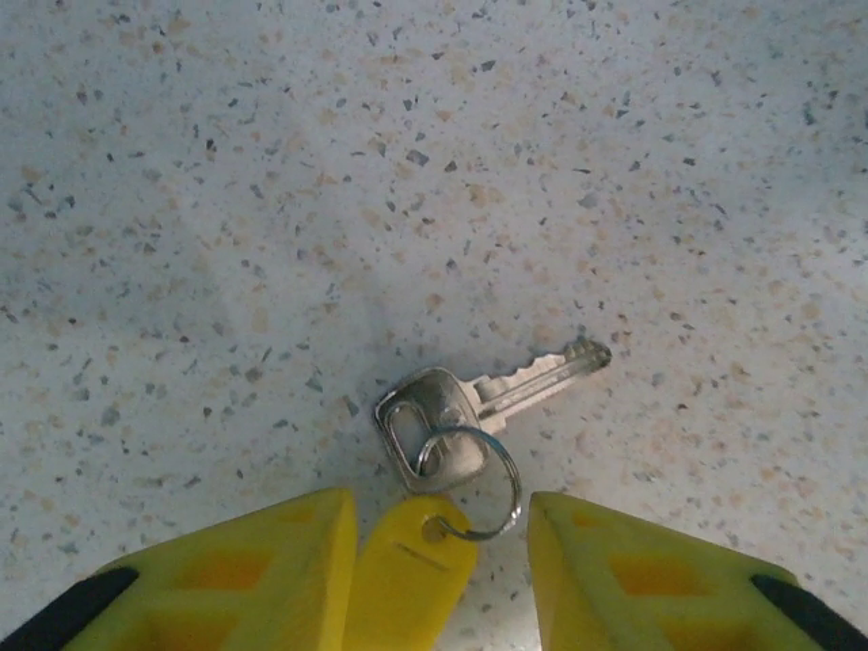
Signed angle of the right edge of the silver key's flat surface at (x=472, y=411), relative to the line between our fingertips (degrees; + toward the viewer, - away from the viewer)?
-7
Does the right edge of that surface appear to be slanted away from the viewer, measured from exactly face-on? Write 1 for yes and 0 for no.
1
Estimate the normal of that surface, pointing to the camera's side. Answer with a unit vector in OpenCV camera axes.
[0.10, -0.10, -0.99]
